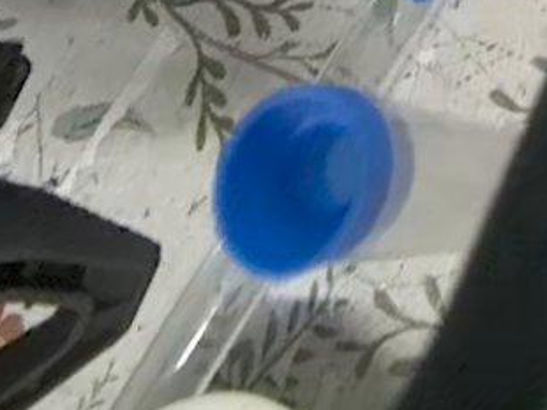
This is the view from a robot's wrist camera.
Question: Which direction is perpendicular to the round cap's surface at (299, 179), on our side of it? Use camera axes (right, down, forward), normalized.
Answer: [-0.31, -0.14, -0.94]

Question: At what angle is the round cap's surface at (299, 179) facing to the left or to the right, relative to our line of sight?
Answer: 17° to the left

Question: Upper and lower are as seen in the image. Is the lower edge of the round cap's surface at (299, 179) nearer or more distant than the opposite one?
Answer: nearer

